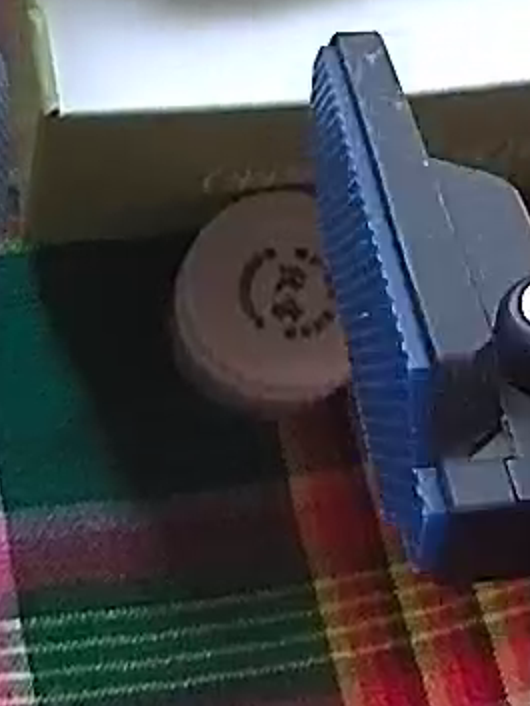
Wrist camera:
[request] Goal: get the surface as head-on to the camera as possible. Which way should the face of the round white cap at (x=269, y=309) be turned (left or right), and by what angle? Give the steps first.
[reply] Normal (right, down, forward): [0.18, -0.23, -0.96]
Result: turn it left by 11°
